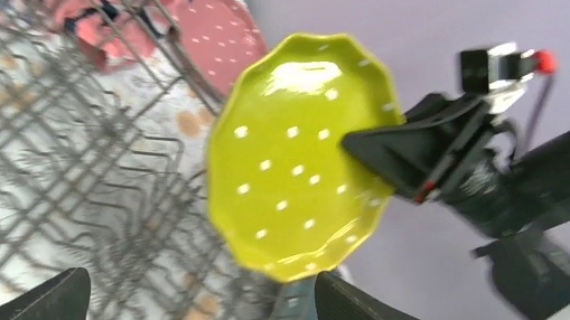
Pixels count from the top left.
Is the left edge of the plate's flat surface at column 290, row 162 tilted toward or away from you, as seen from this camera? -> toward me
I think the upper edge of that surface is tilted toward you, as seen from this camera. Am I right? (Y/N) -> Y
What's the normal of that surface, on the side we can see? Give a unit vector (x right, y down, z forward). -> (0.56, 0.12, -0.82)
